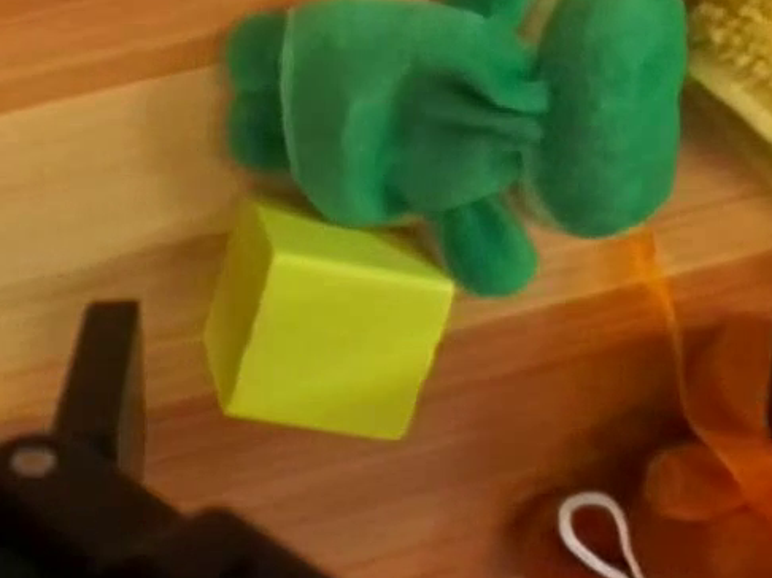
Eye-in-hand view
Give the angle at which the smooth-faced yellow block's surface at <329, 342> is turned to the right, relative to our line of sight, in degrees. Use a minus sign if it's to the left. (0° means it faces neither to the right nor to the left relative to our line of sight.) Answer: 11
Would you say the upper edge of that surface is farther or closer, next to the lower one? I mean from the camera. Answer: Closer.
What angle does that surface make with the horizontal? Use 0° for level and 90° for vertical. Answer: 2°.
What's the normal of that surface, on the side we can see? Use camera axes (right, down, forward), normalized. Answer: (0.21, 0.42, -0.88)
